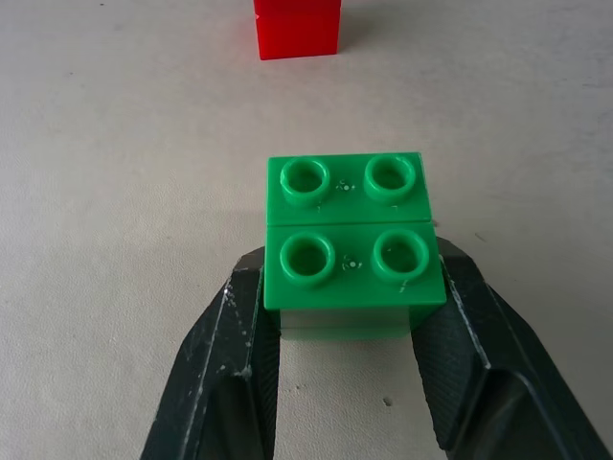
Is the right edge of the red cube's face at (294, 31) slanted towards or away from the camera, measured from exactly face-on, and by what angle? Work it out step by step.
Normal (right, down, forward): x=0.13, y=0.56, z=-0.82
Result: 6 degrees away
